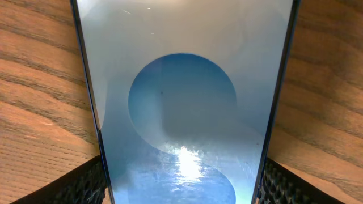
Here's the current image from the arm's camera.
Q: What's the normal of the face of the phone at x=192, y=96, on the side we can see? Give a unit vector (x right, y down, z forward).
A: [-0.02, 0.34, -0.94]
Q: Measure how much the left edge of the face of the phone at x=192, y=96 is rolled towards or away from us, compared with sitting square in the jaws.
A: 0 degrees.
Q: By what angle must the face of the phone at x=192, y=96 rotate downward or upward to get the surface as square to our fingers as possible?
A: Turn it downward by 6 degrees.
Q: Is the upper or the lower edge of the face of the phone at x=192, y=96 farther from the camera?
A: The lower edge.
